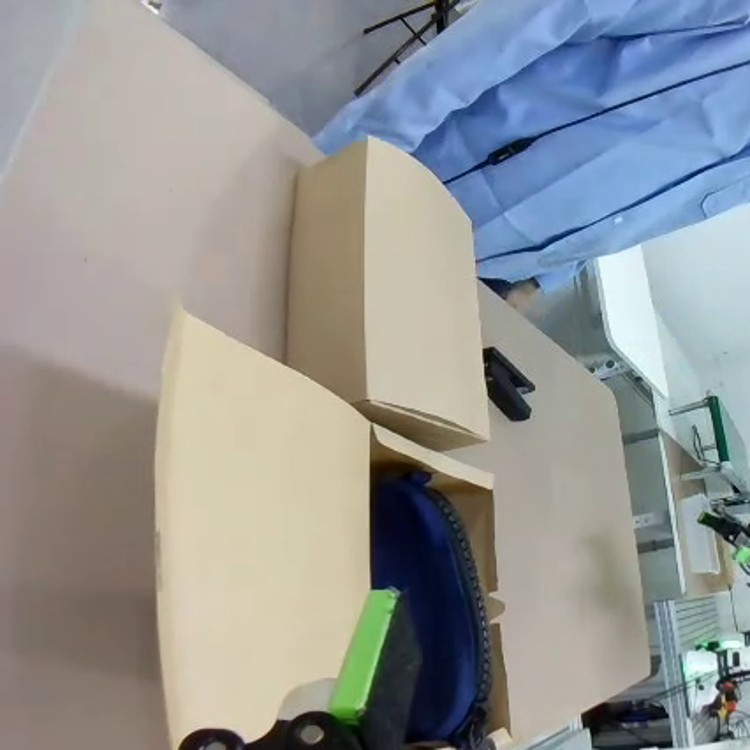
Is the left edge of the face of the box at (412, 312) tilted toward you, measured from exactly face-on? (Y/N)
Y

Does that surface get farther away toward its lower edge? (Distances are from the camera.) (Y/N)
N

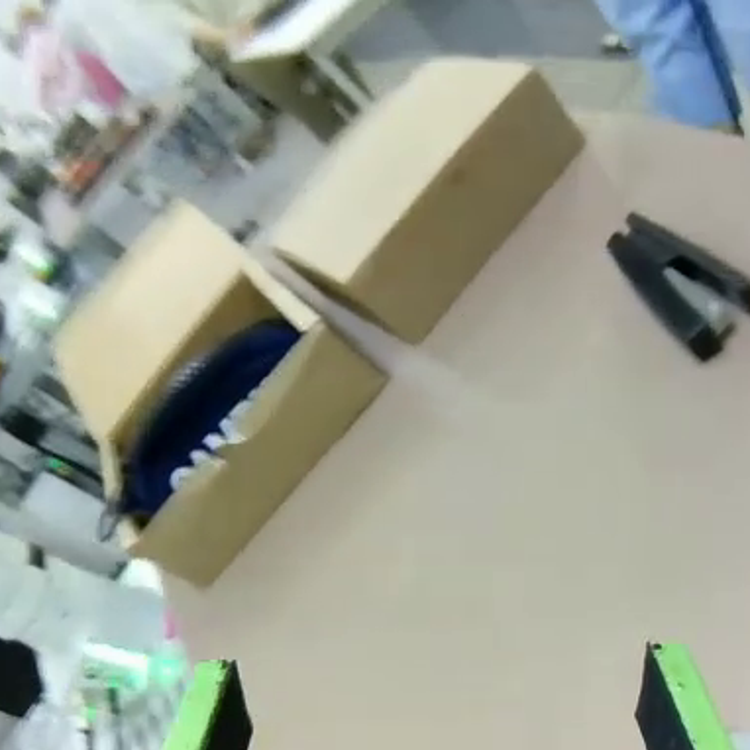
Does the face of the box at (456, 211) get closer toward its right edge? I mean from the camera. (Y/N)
N

